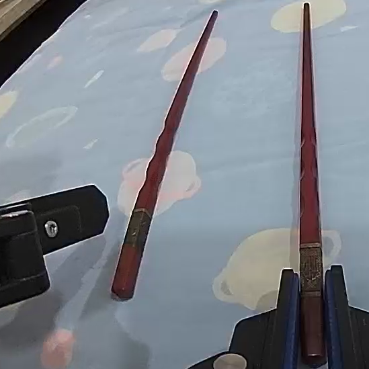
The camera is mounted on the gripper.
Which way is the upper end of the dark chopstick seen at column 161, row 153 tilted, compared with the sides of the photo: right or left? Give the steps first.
Ends: upper column 216, row 10; lower column 120, row 299
Result: Right.
